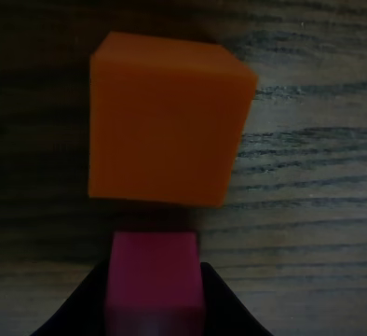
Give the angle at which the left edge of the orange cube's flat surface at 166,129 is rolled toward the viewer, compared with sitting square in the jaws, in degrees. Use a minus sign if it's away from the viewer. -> 6
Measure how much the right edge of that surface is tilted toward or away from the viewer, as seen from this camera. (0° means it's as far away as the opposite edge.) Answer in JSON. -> {"direction": "away", "degrees": 5}
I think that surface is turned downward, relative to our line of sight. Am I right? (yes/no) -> Yes.
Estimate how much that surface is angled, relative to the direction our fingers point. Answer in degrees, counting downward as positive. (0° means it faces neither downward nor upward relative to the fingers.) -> 7
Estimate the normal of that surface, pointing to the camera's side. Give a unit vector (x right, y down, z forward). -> (0.13, 0.55, -0.83)
